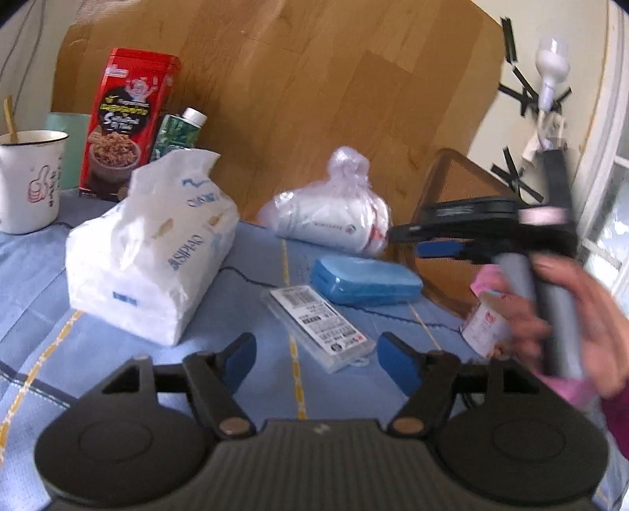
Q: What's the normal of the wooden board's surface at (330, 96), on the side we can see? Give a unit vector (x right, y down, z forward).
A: (0.17, 0.47, -0.87)
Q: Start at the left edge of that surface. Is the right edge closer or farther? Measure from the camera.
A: Farther.
